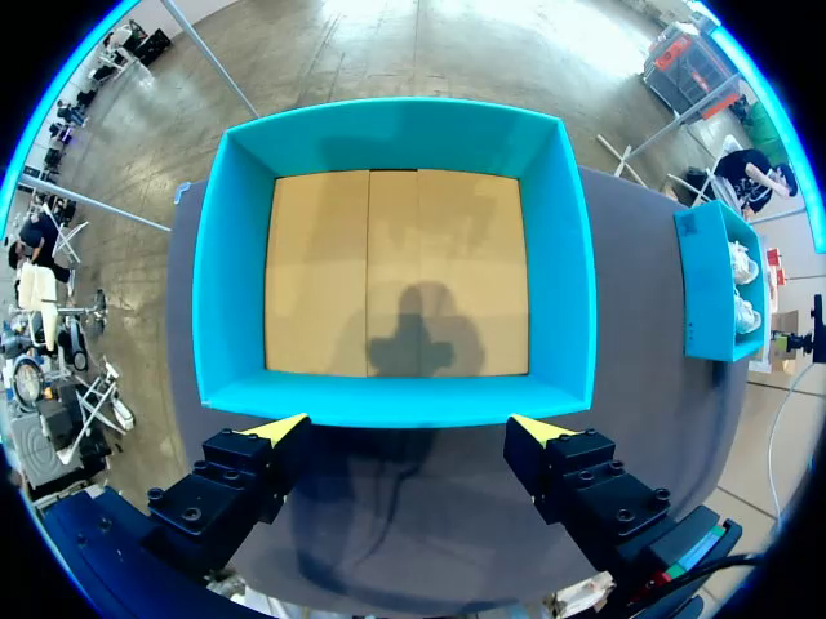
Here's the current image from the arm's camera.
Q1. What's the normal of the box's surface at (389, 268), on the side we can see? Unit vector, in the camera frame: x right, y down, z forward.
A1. [0.02, -0.02, -1.00]

